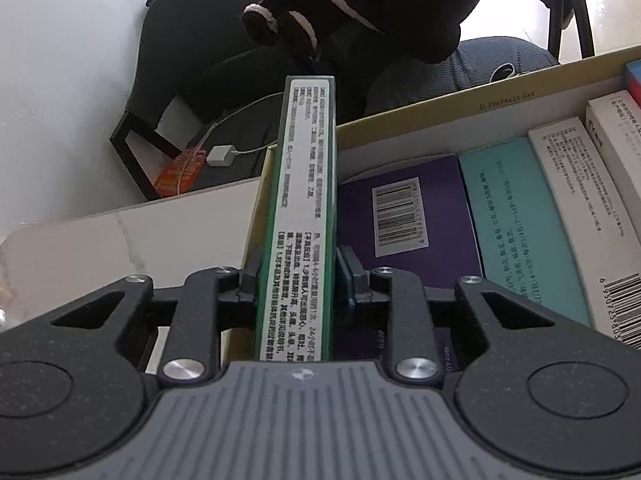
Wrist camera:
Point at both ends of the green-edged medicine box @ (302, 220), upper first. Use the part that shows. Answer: (314, 75) and (289, 363)
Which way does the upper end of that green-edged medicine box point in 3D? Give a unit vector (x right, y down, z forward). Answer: (0.04, -0.85, 0.52)
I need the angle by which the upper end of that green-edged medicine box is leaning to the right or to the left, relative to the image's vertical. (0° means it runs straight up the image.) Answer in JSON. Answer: {"direction": "right", "degrees": 5}
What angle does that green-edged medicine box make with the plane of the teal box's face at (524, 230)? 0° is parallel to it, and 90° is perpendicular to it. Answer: 0 deg
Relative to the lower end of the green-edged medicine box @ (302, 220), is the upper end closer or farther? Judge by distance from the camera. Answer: farther
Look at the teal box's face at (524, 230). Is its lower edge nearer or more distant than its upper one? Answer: nearer
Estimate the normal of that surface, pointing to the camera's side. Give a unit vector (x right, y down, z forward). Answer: (-0.40, -0.49, -0.78)
